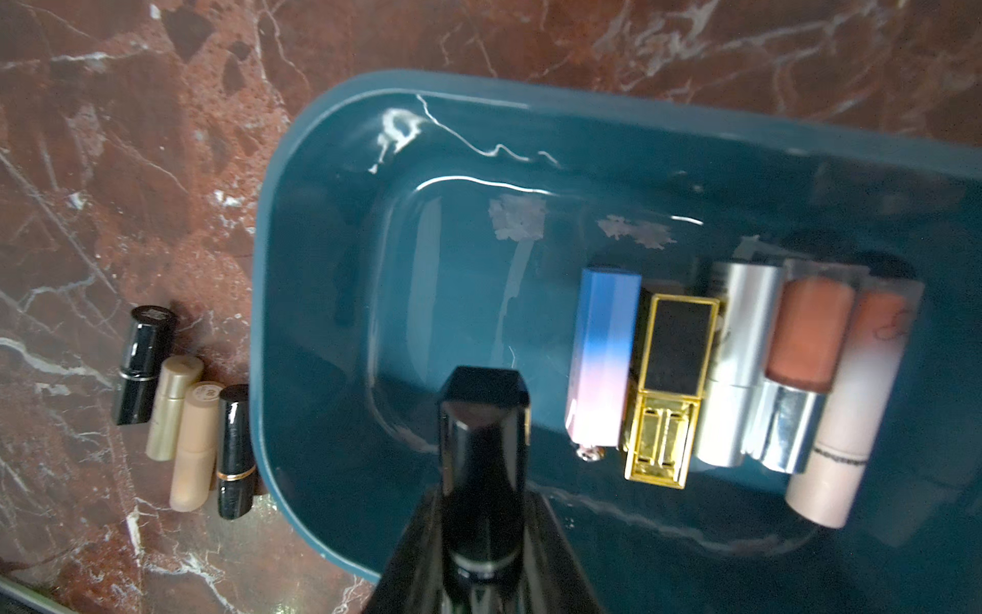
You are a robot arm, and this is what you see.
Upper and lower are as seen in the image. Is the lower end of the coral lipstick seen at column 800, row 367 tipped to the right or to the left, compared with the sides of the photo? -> Left.
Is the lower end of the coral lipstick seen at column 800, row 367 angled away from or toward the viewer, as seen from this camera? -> Away.
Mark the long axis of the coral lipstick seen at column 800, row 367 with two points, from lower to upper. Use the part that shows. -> column 770, row 468 and column 831, row 263
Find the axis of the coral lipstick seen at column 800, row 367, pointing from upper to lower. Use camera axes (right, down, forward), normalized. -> [-0.15, 0.98, 0.16]
